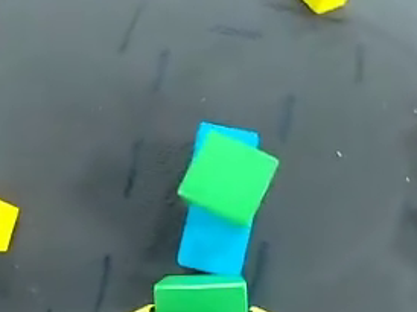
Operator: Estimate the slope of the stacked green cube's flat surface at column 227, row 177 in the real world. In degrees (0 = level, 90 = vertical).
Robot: 1 deg
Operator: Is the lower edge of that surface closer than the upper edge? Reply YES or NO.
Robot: YES
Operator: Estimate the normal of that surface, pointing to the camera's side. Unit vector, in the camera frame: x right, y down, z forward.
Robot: [-0.03, -0.29, -0.96]
